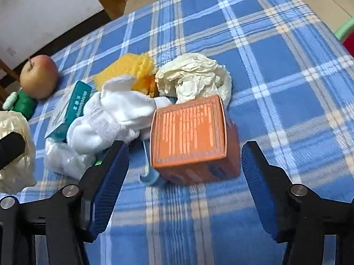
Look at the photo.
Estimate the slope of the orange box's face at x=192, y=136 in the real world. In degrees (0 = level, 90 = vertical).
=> 3 deg
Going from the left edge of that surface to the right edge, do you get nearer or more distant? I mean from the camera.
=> Nearer
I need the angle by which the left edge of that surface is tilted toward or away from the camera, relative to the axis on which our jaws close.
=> Away from the camera by 20 deg
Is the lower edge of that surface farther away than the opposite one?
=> No
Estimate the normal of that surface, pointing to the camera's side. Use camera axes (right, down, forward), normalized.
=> x=-0.38, y=-0.42, z=-0.83
